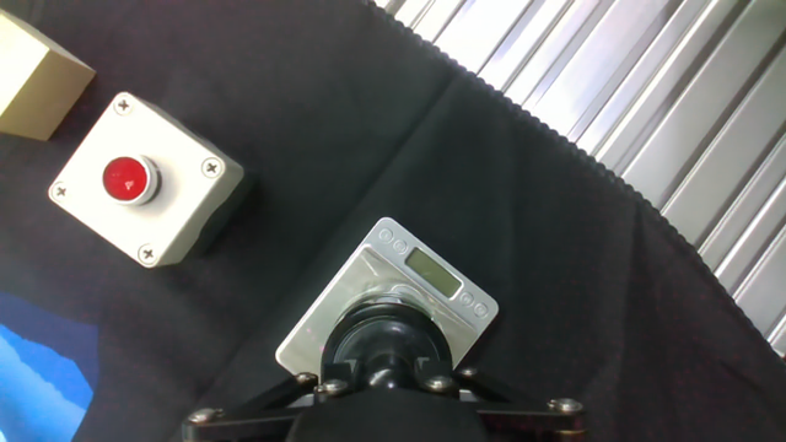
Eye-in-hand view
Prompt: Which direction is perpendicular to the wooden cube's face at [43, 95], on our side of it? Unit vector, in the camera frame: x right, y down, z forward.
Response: x=0.82, y=0.57, z=0.04

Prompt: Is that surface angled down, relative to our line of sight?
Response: Yes

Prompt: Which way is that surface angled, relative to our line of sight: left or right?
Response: Right

